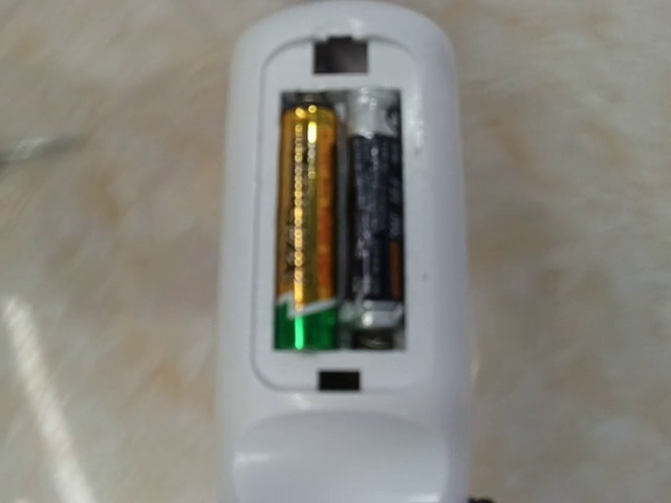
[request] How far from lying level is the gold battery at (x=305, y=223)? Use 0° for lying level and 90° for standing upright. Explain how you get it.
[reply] Ends: upper (x=303, y=96); lower (x=309, y=349)
Axis, lower to upper (right, down, forward): [-0.04, -0.98, 0.21]
Up: [0.04, -0.38, -0.93]
Result: 10°
